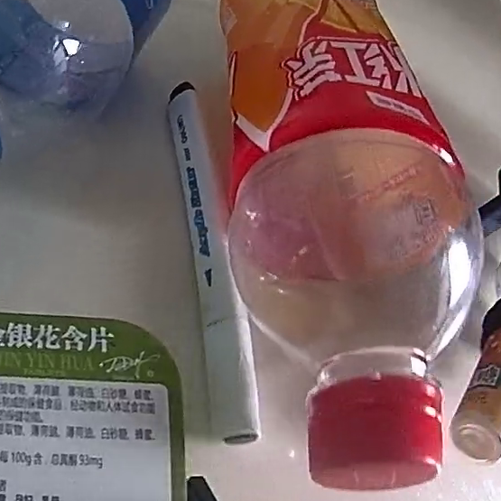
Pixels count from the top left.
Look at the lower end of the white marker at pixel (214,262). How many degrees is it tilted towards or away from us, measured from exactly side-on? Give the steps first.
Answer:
Ends: lower (239,443); upper (175,84)
Axis, upper to lower (right, down, forward): [0.17, 0.84, -0.52]
Result: 35° towards us.
